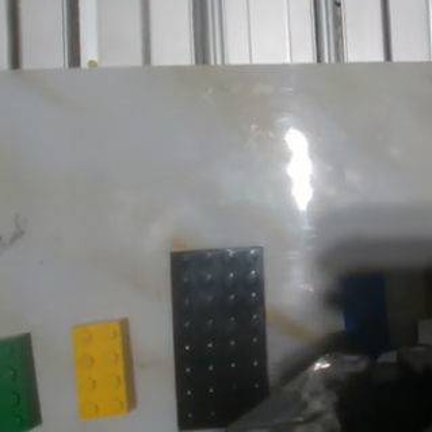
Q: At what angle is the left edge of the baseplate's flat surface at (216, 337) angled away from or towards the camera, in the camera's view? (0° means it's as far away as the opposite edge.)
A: 8° away
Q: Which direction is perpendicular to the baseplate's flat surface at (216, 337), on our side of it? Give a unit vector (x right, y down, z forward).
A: x=-0.14, y=0.00, z=-0.99
